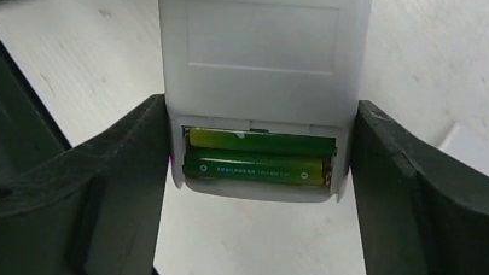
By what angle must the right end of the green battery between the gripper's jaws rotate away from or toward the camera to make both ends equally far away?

turn it 2° away from the camera

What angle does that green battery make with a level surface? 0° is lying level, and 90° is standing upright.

6°

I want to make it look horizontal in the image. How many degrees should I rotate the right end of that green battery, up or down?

turn it 6° up

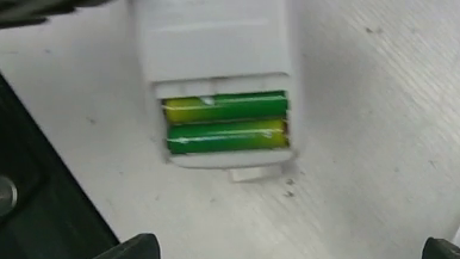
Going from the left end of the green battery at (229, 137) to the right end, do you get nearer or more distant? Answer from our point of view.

nearer

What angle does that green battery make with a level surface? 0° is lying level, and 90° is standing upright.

8°

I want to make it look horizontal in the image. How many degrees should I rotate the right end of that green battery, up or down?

turn it 4° down

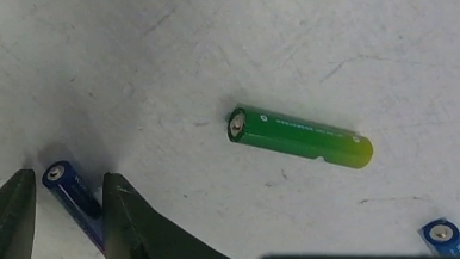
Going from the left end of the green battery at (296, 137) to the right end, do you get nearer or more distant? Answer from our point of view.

more distant

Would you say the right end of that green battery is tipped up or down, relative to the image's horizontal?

down

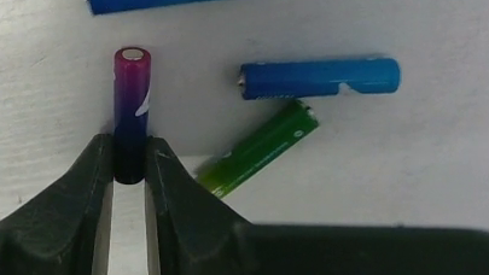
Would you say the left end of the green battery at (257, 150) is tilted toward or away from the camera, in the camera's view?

away

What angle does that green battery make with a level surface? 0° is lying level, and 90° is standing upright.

1°

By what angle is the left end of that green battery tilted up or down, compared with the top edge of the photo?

37° down

